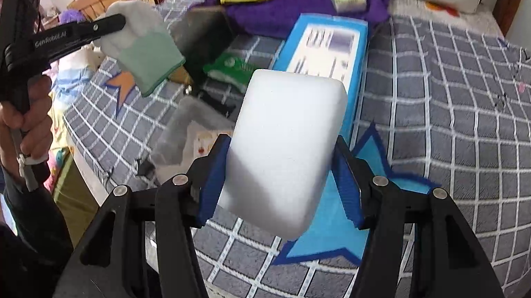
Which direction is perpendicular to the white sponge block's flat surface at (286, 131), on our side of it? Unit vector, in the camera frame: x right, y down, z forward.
x=-0.38, y=-0.10, z=-0.92

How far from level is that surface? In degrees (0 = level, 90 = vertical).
16 deg.

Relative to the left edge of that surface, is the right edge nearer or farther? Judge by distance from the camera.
Nearer.

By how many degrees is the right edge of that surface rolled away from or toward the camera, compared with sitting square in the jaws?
Toward by 19 deg.

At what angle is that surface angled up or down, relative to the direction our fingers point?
Up by 38 deg.

